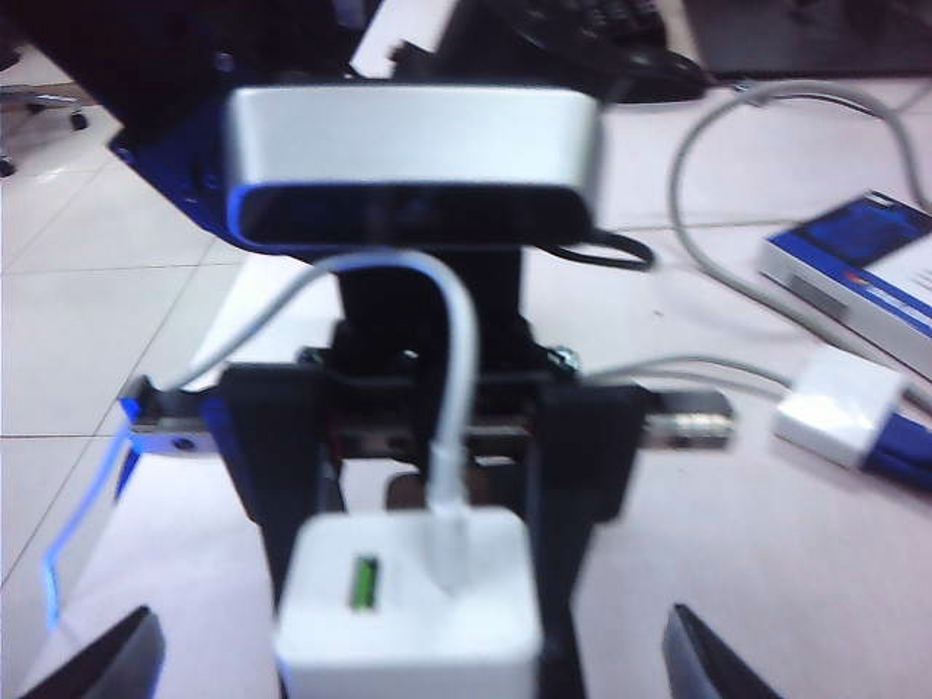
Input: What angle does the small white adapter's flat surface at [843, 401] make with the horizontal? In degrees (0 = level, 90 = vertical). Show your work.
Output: Normal (right, down, forward): x=-0.13, y=-0.73, z=-0.67
Up: x=-0.11, y=-0.72, z=-0.69
Result: 2 degrees.
